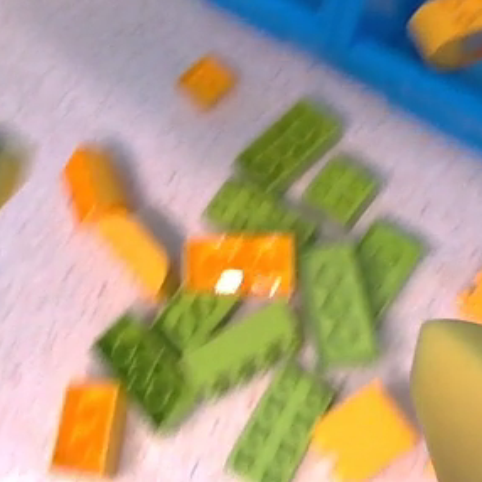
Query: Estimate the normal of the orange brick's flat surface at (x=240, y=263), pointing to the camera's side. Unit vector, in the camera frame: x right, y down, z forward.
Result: x=-0.29, y=-0.04, z=-0.95
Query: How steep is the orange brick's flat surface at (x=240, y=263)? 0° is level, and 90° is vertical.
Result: 18°
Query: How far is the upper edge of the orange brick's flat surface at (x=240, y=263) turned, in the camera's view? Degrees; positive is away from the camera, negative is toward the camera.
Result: 1
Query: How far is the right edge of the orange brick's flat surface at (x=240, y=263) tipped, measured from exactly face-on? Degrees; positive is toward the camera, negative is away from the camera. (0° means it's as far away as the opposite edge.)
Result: 17
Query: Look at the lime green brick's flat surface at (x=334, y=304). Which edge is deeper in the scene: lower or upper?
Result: Upper
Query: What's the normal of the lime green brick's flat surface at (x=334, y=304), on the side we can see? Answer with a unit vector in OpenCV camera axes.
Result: x=-0.11, y=-0.25, z=-0.96
